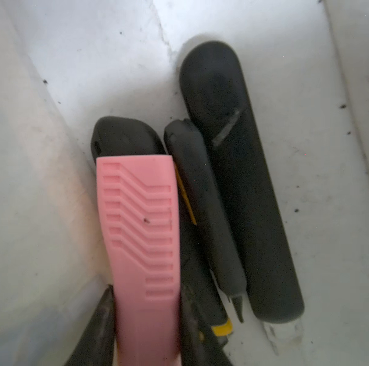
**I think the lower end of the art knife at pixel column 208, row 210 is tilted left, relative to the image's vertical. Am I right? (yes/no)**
no

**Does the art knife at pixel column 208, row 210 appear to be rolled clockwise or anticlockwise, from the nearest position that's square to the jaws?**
anticlockwise

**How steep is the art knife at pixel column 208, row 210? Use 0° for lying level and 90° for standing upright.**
3°

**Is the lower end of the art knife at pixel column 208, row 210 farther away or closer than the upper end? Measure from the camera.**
farther away

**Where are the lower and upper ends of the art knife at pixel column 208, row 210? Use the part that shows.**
column 243, row 321 and column 178, row 118

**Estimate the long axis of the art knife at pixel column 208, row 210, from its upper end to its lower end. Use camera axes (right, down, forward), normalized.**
(0.32, 0.94, 0.15)

